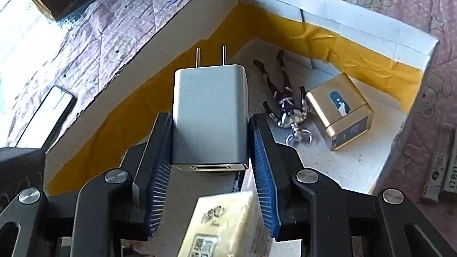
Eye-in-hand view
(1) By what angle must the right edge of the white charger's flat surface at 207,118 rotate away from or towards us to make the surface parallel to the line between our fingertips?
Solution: Turn it away from us by 11 deg
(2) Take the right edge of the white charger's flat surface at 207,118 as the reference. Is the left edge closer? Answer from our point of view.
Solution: No
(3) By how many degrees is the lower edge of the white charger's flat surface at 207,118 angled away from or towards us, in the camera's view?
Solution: Towards us by 14 deg
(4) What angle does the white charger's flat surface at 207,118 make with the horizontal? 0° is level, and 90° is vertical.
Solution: 17 deg
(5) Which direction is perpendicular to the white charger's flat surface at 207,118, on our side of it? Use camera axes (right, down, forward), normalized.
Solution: x=-0.13, y=-0.20, z=-0.97
